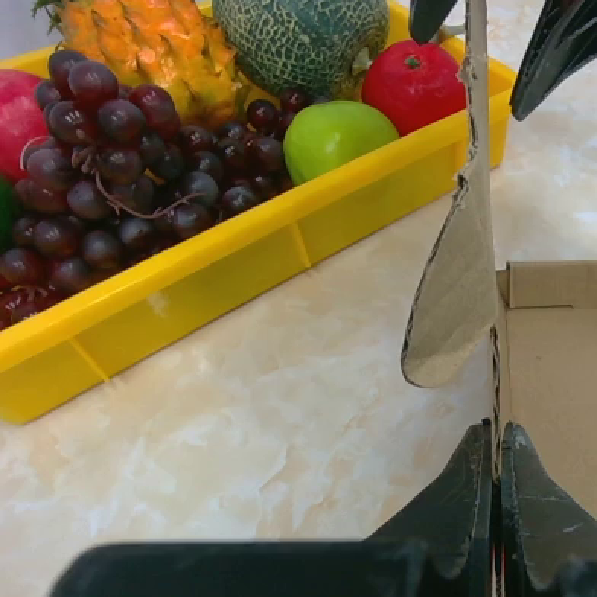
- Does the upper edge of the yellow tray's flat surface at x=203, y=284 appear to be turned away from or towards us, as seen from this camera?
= towards
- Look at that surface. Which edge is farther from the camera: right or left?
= right
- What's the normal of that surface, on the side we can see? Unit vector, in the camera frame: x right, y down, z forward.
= [0.54, 0.67, -0.51]
